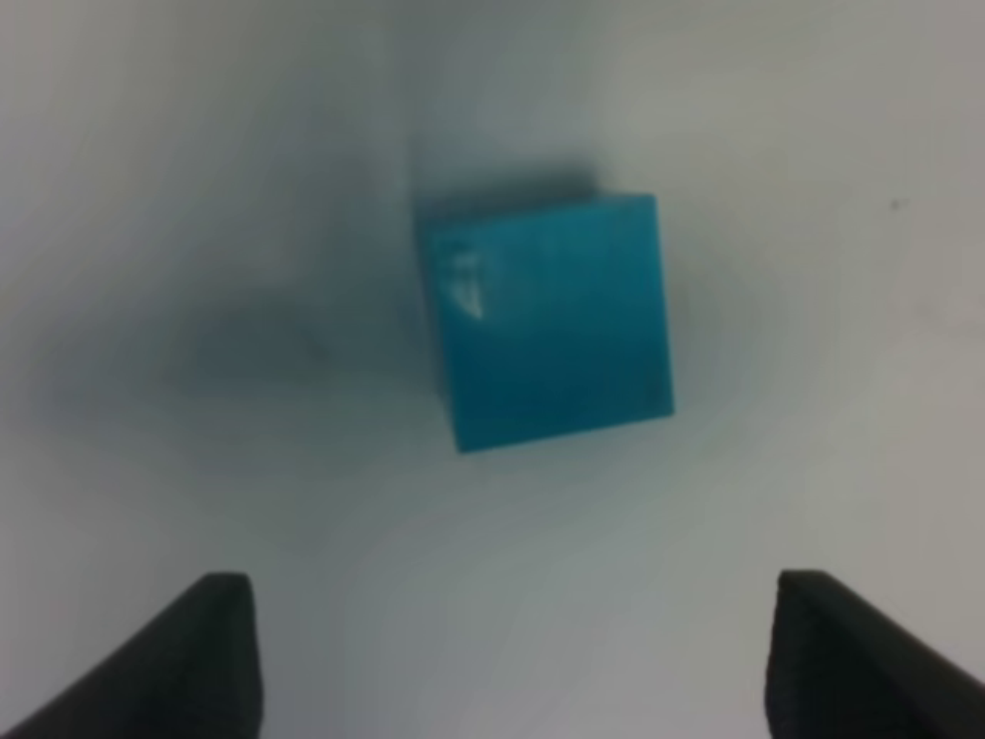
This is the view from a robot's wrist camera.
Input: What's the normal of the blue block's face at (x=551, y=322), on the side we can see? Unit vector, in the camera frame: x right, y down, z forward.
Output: (0.15, 0.17, -0.97)
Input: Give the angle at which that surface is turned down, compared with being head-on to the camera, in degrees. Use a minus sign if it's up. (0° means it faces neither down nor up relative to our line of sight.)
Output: 7
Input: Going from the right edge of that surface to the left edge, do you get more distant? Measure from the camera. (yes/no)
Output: No
